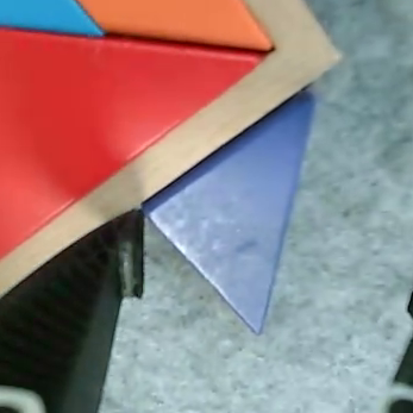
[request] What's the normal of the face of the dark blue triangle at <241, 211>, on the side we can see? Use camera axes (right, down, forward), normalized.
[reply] x=0.10, y=0.49, z=-0.87
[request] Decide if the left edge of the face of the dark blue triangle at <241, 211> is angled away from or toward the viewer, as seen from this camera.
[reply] Toward.
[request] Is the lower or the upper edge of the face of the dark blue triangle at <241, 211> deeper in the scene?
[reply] Lower.
